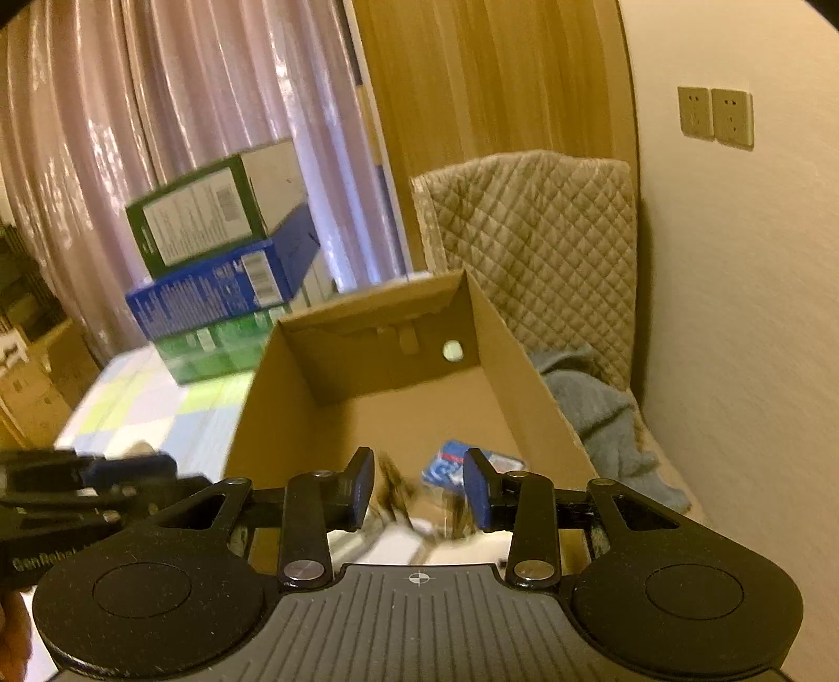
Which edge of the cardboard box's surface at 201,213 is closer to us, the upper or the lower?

The upper edge

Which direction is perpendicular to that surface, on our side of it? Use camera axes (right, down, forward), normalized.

x=0.05, y=0.55, z=-0.83

